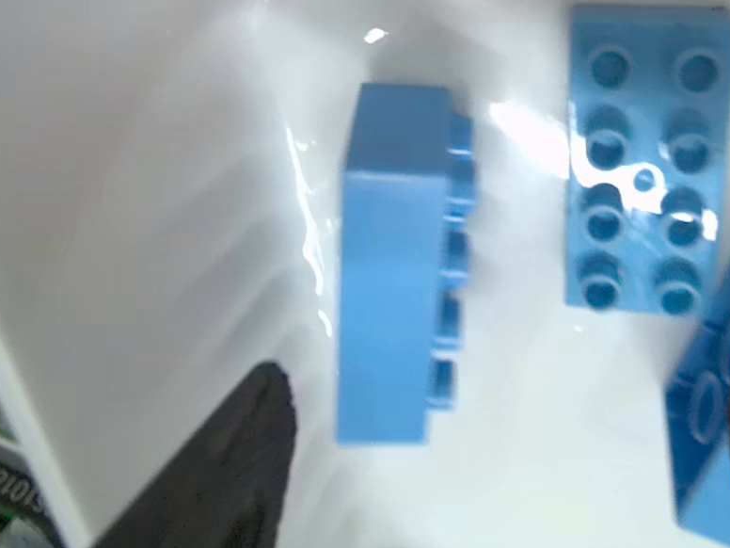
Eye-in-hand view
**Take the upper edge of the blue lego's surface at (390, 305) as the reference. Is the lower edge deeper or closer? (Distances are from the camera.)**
Deeper

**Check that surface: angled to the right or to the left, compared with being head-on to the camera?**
To the left

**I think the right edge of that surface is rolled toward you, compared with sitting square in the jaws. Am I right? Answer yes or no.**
Yes

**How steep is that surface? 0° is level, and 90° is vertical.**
1 degree

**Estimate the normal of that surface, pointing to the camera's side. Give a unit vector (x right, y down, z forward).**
x=-0.32, y=0.62, z=-0.72

